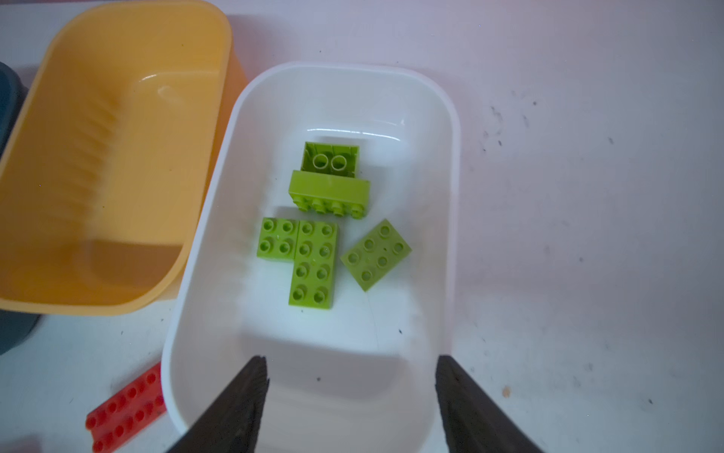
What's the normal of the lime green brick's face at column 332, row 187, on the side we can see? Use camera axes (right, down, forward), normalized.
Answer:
x=-0.01, y=-0.24, z=-0.97
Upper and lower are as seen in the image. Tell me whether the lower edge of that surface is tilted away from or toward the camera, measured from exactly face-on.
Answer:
toward
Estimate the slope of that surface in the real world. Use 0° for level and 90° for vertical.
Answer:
1°
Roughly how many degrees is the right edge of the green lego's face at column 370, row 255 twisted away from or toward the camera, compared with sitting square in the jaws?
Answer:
toward by 7°
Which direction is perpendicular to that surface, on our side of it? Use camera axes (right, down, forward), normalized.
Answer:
x=-0.06, y=-0.23, z=-0.97
